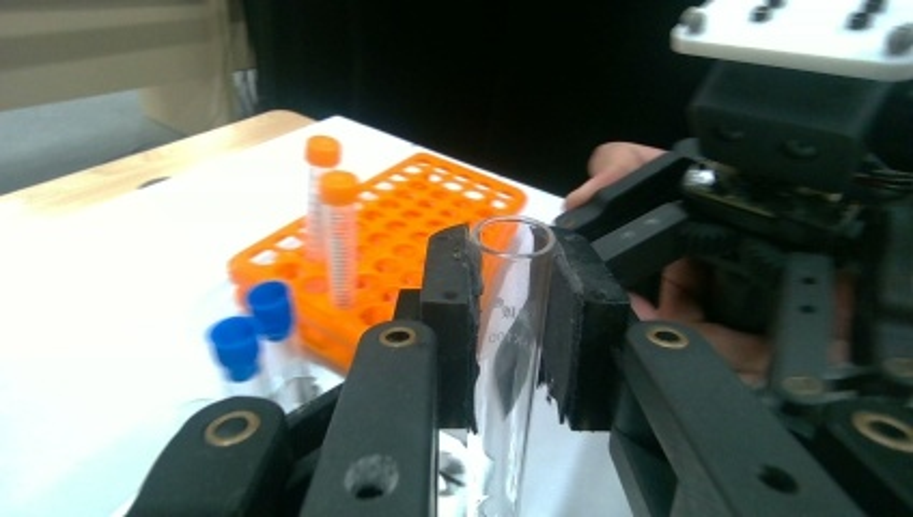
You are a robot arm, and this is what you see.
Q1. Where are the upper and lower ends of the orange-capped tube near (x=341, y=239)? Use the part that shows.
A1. (x=338, y=171) and (x=343, y=307)

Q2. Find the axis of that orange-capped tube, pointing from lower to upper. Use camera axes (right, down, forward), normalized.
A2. (0.12, -0.80, -0.59)

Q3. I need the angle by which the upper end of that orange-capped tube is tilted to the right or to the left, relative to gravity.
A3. Left by 2 degrees.

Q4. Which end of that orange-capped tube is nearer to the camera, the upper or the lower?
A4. Upper.

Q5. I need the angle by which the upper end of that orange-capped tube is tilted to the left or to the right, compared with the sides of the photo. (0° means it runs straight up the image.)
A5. Left by 2 degrees.

